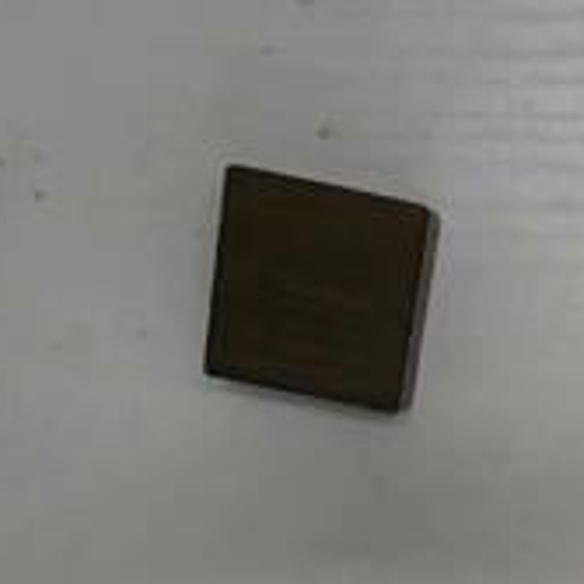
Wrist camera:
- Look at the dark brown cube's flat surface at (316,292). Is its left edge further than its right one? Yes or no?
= yes
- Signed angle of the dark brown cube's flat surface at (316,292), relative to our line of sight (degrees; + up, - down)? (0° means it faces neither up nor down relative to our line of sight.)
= 2
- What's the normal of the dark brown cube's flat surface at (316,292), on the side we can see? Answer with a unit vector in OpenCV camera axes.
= (-0.20, -0.03, -0.98)
